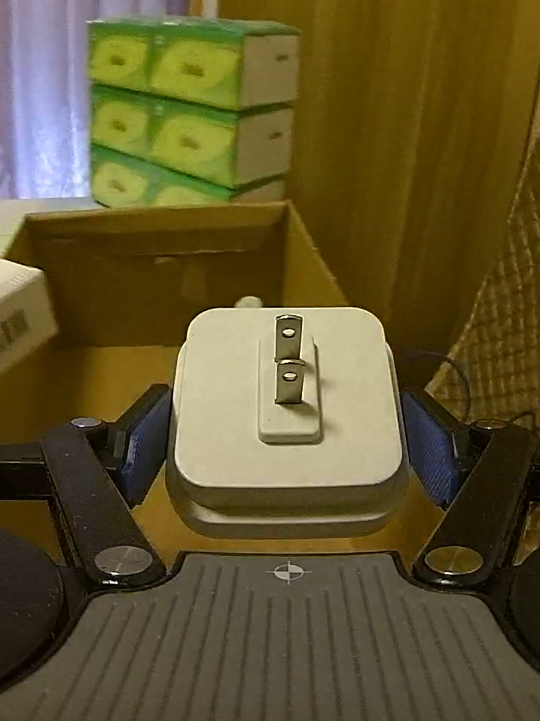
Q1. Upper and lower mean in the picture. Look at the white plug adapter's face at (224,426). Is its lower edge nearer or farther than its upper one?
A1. Nearer

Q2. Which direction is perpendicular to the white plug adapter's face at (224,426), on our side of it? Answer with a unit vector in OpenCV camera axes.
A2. (-0.04, -0.63, -0.78)

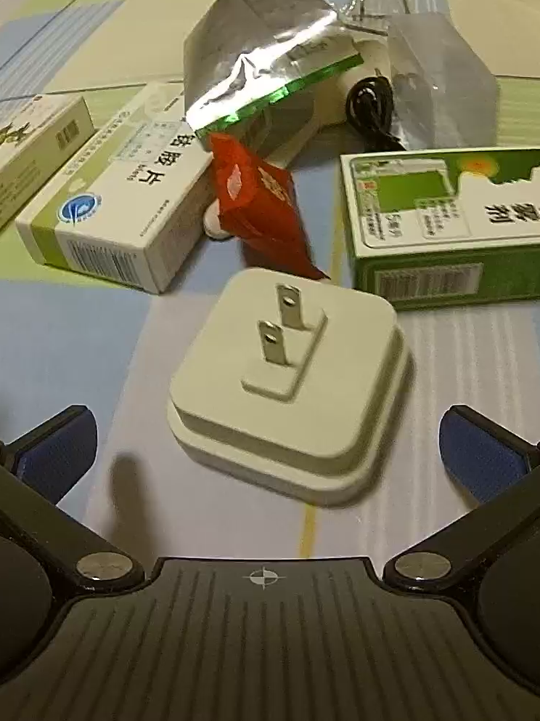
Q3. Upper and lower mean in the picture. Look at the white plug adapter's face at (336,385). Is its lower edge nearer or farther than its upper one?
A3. Nearer

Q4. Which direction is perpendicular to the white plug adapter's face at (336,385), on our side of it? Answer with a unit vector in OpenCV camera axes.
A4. (-0.13, -0.49, -0.86)

